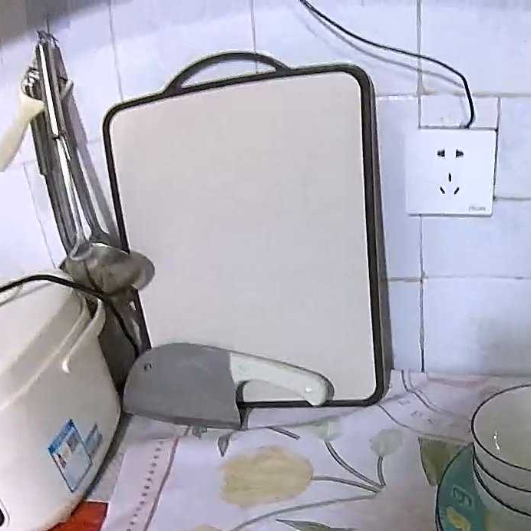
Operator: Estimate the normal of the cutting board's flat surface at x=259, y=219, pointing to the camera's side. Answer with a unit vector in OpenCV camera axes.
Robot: x=-0.26, y=0.33, z=-0.91
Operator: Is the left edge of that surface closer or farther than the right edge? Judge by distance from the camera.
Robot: Farther
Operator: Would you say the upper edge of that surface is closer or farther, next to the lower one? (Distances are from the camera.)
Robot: Closer
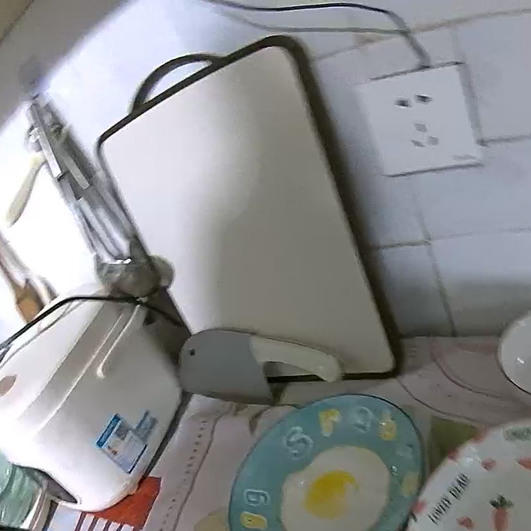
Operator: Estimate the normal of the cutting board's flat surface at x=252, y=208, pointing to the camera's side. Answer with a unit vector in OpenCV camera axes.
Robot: x=-0.48, y=0.49, z=-0.73
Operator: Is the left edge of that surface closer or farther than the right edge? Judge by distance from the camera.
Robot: Farther
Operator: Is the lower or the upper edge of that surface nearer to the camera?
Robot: The upper edge
